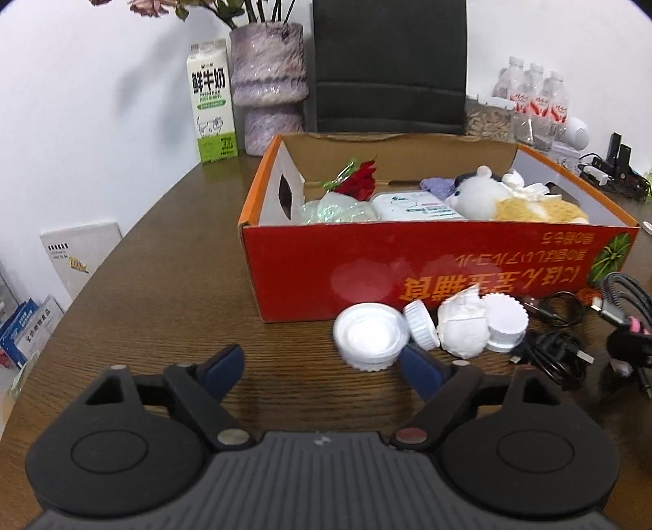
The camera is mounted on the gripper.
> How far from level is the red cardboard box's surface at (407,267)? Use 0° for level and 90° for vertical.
88°
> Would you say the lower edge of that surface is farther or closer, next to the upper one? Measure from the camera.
farther
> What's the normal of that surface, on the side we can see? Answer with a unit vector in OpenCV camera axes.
x=0.05, y=0.63, z=-0.78
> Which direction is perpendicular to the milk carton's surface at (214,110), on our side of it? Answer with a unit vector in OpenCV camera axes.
x=0.23, y=0.55, z=-0.80
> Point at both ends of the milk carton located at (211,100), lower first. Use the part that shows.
(220,160) and (205,41)
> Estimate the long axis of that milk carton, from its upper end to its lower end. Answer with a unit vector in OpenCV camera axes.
x=0.04, y=0.82, z=0.57
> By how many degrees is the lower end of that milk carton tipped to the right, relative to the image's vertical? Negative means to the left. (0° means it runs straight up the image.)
7
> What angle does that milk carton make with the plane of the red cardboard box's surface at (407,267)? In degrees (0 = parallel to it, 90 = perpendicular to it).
4°
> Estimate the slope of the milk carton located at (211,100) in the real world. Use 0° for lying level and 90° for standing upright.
88°
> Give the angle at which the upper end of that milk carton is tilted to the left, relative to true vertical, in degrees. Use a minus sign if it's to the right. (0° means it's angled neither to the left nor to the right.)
-1
